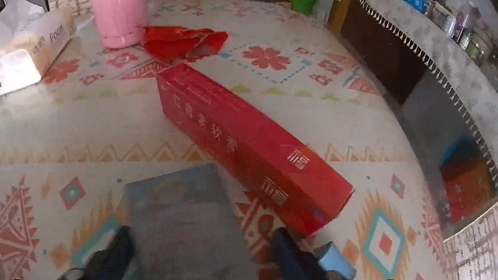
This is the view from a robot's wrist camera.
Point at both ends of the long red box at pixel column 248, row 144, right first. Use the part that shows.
column 332, row 221 and column 157, row 74
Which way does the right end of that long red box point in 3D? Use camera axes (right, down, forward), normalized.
x=0.73, y=0.60, z=-0.32
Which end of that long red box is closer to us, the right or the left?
The right end
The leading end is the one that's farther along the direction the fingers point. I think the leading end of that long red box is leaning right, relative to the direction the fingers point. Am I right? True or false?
False
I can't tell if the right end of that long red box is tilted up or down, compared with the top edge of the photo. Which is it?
Down
